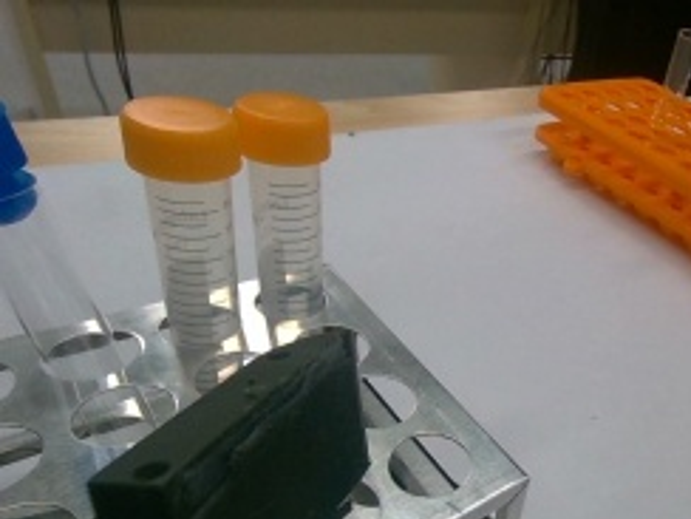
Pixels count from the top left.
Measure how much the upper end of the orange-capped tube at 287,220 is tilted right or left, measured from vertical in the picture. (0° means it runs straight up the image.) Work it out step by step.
Ends: upper 281,92; lower 294,341
Result: 3° left

